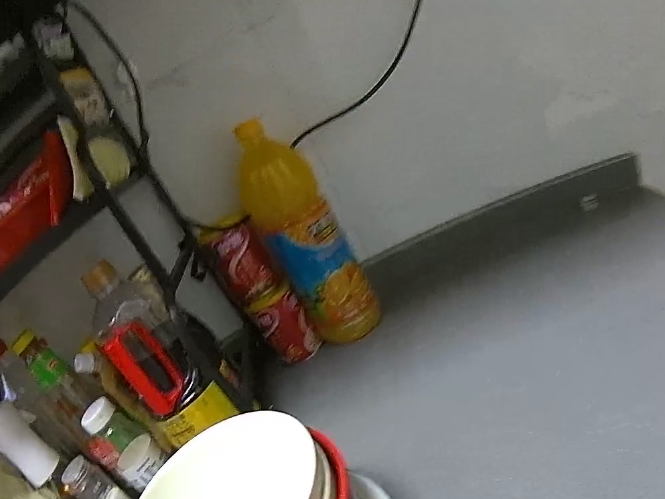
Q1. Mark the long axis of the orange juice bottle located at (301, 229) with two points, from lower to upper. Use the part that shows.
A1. (360, 337) and (243, 122)

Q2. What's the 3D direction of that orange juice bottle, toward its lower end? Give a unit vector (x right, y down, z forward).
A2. (0.45, 0.85, 0.26)

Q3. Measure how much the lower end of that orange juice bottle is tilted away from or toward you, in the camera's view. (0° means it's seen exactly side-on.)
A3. 12° away from me

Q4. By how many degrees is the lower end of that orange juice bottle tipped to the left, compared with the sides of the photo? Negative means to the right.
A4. -29

